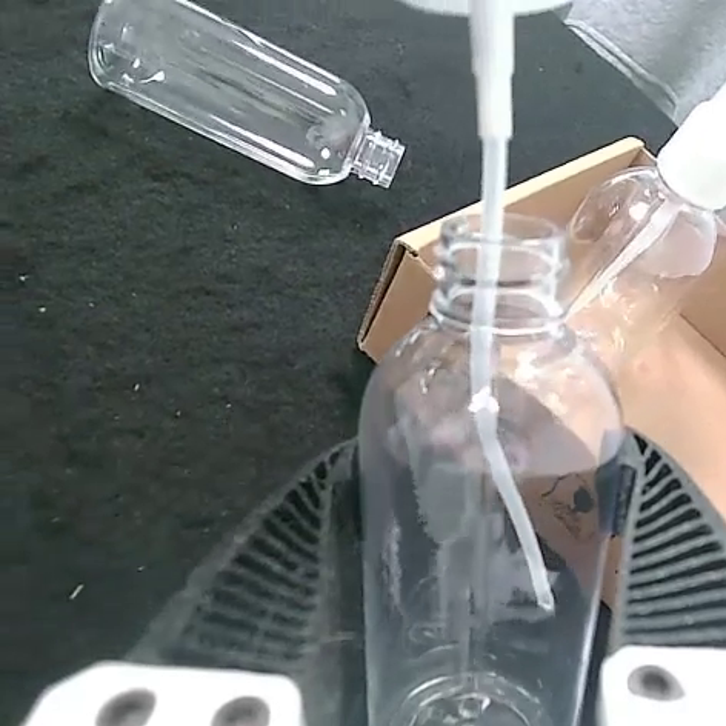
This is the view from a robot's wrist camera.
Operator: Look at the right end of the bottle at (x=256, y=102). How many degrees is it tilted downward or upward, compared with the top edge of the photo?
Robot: down by 25 deg
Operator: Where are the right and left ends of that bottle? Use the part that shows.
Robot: (x=396, y=167) and (x=92, y=27)
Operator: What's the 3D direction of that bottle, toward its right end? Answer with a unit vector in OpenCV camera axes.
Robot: (0.93, 0.36, 0.11)
